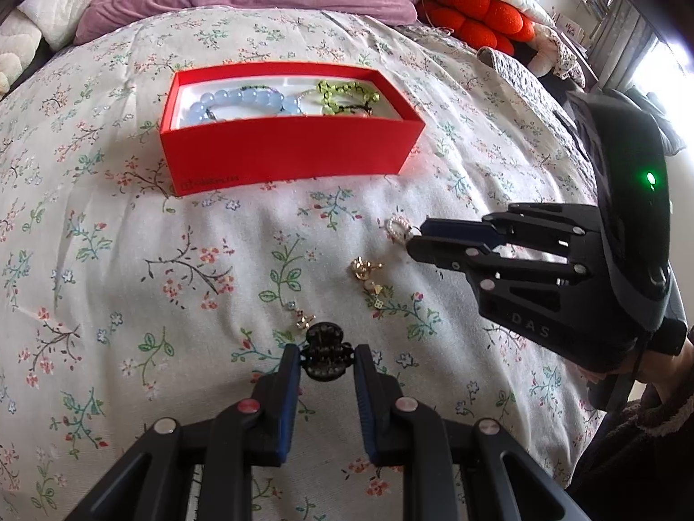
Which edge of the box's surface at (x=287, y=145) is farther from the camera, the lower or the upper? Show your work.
Normal (right, down, forward): x=0.32, y=0.86, z=-0.41
Result: The lower edge
